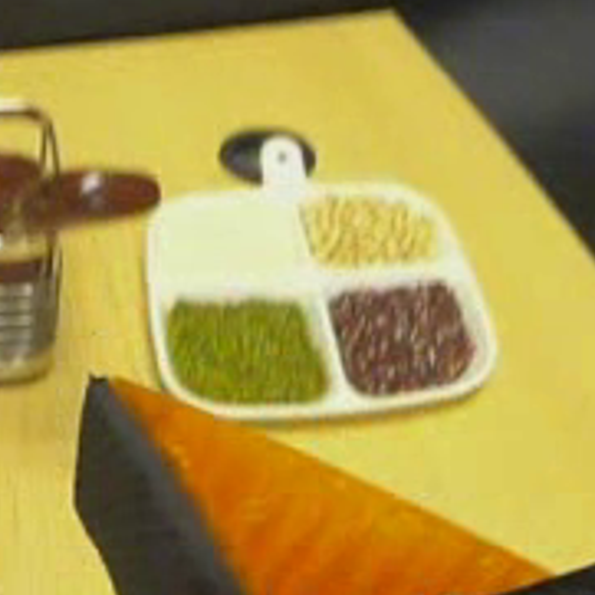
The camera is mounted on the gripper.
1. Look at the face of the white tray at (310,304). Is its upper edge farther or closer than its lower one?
farther
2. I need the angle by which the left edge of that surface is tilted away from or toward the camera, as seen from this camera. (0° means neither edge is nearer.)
10 degrees toward
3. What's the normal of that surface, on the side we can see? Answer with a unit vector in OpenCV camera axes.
x=0.13, y=-0.63, z=-0.76
